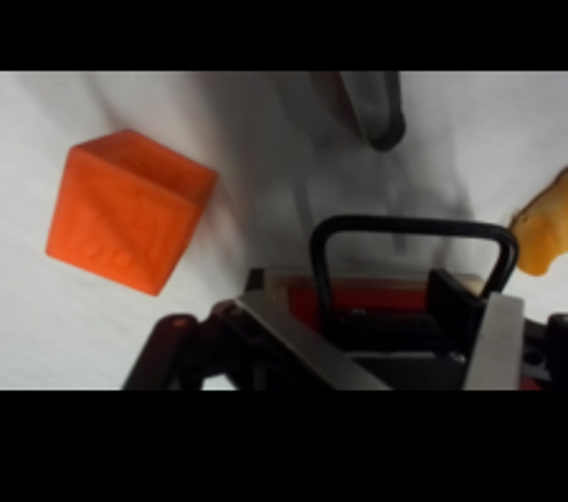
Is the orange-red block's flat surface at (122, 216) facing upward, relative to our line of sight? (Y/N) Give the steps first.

Normal (right, down, forward): (0.04, 0.46, -0.89)
Result: N

